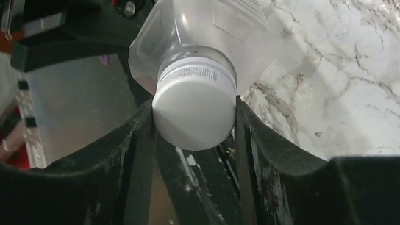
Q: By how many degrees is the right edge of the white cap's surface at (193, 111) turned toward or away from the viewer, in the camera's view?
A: toward by 2 deg
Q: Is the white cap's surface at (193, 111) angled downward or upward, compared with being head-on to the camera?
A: down
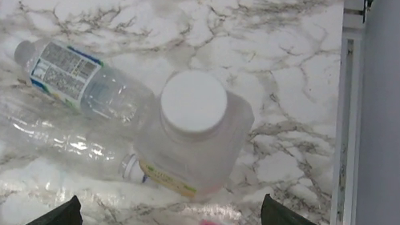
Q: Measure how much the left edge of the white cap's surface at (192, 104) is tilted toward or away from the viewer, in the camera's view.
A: toward by 2 deg
